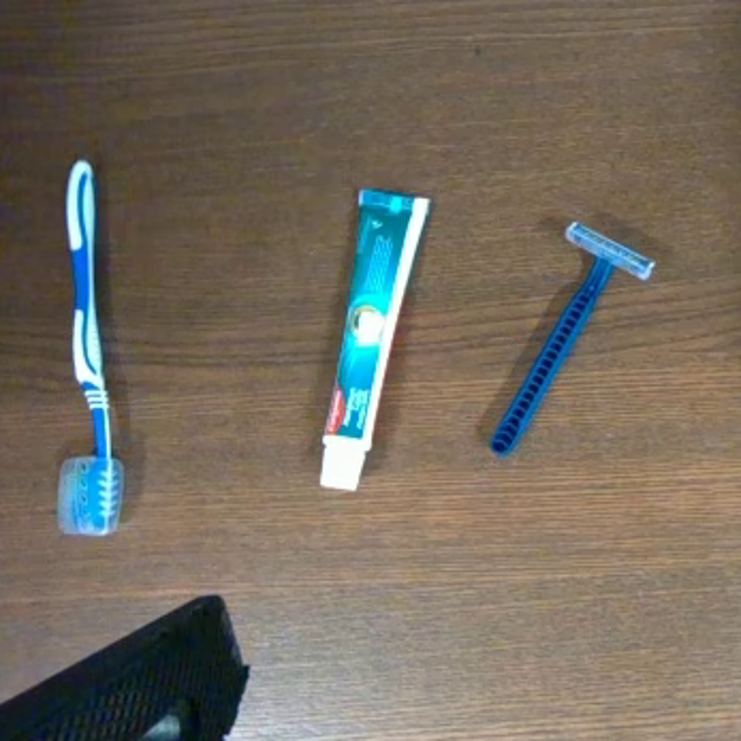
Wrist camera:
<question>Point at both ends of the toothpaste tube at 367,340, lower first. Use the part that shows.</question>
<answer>337,488 and 398,191</answer>
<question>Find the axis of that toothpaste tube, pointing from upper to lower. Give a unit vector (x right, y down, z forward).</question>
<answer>[-0.19, 0.96, -0.20]</answer>
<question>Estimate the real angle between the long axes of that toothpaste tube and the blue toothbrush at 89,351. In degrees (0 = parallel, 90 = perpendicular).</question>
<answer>18°.</answer>
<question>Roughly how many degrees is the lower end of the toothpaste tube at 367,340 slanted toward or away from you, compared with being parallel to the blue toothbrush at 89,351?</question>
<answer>1° away.</answer>
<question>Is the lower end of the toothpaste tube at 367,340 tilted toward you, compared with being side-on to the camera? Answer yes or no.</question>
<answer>Yes.</answer>
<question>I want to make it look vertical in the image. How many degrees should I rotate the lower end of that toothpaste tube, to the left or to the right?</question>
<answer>Turn it 12° right.</answer>
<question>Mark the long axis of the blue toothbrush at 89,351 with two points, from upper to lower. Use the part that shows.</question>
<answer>77,160 and 101,535</answer>
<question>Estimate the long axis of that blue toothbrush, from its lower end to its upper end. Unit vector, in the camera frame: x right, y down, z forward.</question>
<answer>[-0.12, -0.97, 0.21]</answer>
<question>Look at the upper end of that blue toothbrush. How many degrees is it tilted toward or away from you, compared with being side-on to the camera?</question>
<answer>16° away.</answer>
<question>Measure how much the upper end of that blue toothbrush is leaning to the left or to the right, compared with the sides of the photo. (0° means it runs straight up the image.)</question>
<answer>4° left.</answer>
